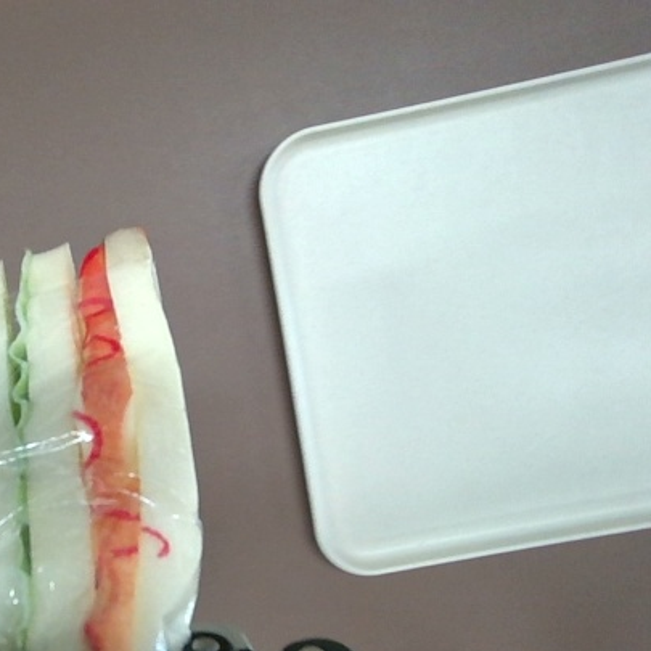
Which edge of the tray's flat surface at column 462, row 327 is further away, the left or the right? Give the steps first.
Normal (right, down, forward): x=0.25, y=0.05, z=-0.97
Result: Right
